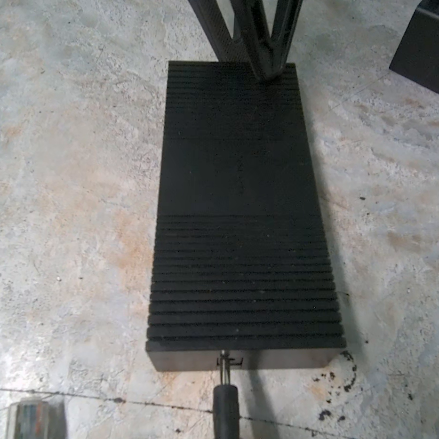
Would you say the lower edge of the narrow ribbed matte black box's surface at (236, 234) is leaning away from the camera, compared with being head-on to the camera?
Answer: Nope
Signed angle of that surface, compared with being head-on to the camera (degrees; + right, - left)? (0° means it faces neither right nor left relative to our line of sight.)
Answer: 4
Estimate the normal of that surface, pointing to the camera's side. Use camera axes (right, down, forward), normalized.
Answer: x=0.02, y=-0.59, z=-0.81
